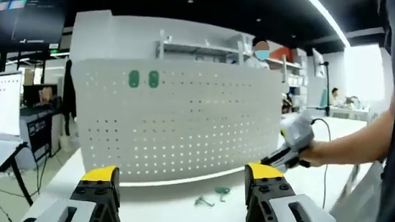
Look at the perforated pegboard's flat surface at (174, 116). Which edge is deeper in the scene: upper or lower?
lower

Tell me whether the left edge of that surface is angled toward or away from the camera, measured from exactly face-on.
toward

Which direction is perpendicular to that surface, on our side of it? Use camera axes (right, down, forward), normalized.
x=0.36, y=0.13, z=-0.92

